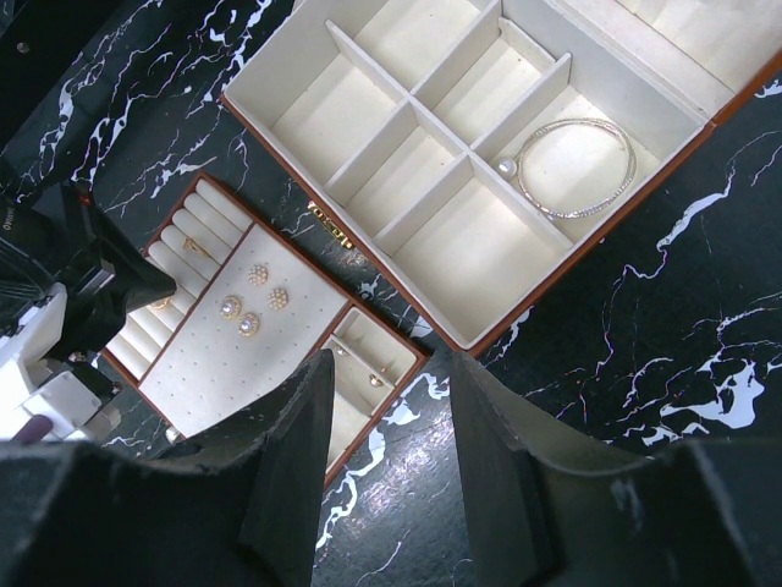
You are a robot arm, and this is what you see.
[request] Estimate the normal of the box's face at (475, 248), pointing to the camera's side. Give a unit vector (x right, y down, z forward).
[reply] (-0.25, -0.09, -0.96)
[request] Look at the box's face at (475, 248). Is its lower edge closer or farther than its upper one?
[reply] Closer
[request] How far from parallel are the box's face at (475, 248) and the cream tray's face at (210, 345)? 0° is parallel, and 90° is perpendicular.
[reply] 1 degree
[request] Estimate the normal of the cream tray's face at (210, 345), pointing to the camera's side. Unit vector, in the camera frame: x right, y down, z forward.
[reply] (-0.26, -0.10, -0.96)
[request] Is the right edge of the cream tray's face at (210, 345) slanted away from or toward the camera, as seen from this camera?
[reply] Toward the camera
